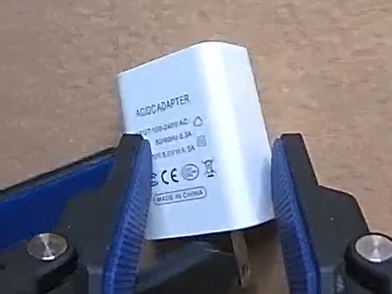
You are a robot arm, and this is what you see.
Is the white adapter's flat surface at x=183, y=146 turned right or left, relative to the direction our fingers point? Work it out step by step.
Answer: Normal (right, down, forward): [-0.55, -0.04, -0.83]
Fingers: [0.02, -0.49, 0.87]
Result: left
